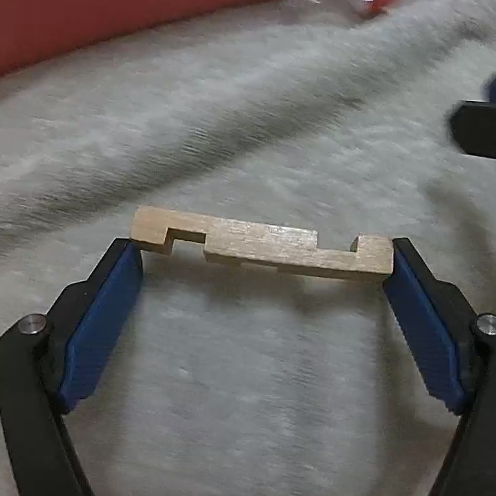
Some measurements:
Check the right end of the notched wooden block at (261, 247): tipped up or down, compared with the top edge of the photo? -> down
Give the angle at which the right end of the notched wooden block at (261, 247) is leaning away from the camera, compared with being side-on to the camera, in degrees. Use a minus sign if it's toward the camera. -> -3
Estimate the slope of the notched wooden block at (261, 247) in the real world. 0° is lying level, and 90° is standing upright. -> 2 degrees
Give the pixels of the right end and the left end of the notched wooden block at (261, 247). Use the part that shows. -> (392, 270) and (132, 216)
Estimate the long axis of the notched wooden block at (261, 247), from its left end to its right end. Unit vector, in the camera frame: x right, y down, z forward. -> [0.97, 0.21, -0.08]
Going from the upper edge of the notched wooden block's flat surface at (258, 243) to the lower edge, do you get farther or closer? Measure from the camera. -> closer
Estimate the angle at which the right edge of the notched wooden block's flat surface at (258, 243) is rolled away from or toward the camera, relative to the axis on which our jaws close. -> 0 degrees
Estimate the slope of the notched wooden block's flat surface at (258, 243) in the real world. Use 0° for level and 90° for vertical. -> 2 degrees
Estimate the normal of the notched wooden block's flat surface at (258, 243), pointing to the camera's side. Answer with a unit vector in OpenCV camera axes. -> [-0.01, -0.28, -0.96]
